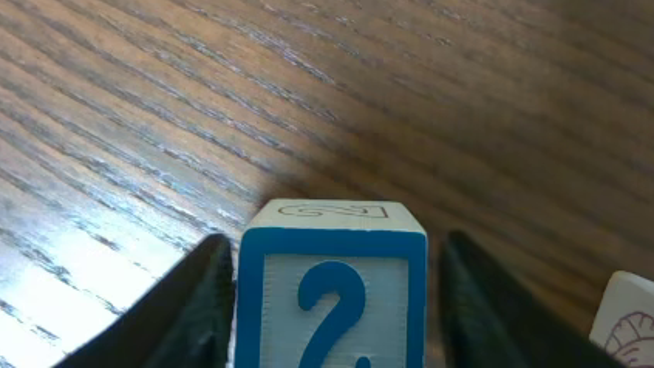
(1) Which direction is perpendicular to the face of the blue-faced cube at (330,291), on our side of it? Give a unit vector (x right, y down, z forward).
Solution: (0.01, 0.10, -0.99)
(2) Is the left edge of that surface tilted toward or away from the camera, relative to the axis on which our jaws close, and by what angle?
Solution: Toward the camera by 1 deg.
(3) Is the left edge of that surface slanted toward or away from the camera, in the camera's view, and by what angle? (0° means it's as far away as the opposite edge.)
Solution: Toward the camera by 1 deg.
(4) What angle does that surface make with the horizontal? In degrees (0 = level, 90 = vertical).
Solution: 1 deg.
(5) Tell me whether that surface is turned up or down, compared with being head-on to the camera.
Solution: Down.
